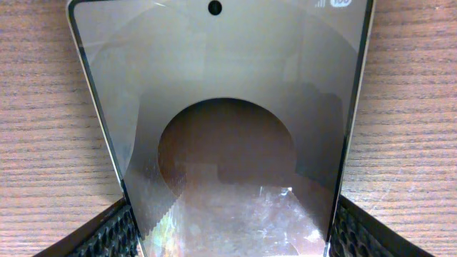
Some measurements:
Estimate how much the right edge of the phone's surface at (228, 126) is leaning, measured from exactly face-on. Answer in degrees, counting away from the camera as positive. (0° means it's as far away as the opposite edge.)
-3

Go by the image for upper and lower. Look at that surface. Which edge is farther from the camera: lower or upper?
The lower edge.

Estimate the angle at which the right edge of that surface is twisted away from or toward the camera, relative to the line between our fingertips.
Toward the camera by 2°.

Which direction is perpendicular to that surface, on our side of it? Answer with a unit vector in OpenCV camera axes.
(-0.05, 0.40, -0.91)

